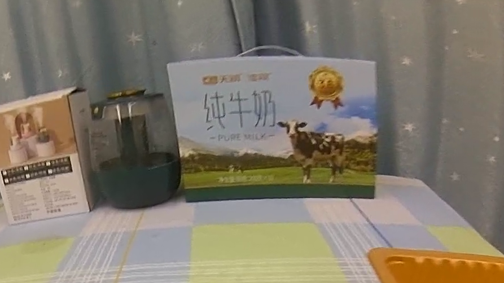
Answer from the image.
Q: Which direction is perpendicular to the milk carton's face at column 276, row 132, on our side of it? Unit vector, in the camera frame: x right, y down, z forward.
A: [0.07, 0.15, -0.99]
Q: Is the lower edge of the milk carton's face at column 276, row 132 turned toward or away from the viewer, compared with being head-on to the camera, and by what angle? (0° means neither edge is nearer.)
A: Away from the viewer by 7°
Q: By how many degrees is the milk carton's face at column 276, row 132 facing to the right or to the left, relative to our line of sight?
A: To the right by 7°
